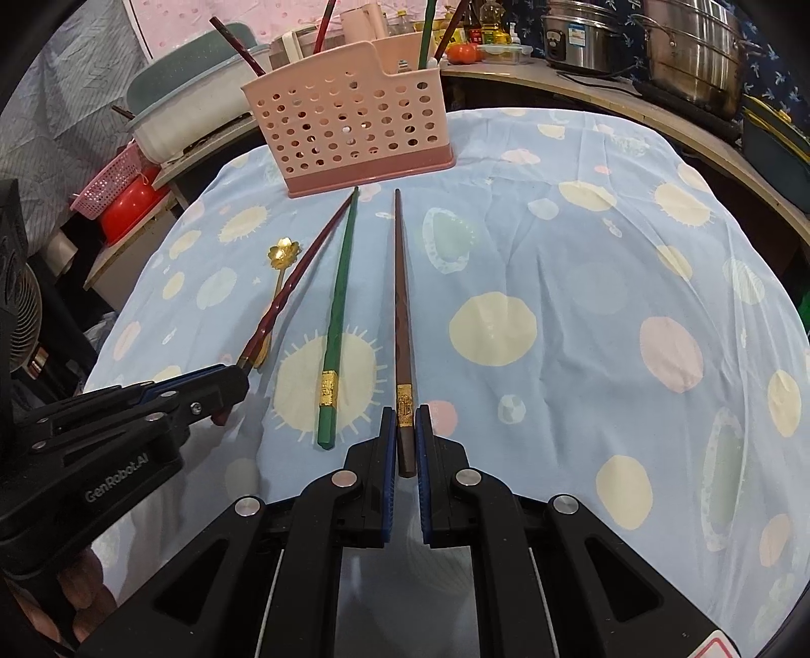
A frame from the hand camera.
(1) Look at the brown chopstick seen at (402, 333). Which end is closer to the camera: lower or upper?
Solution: lower
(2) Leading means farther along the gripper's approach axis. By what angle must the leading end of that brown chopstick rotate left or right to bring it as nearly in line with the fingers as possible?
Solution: turn it 3 degrees right
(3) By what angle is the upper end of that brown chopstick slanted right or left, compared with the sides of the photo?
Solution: 2 degrees left
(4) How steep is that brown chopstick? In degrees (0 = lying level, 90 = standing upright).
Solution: 7 degrees
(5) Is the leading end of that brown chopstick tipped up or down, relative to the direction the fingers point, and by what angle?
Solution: 34 degrees up
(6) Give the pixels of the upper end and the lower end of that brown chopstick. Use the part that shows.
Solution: (398, 189) and (408, 477)
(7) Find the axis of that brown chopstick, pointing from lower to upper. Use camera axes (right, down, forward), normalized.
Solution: [-0.03, -0.73, 0.68]
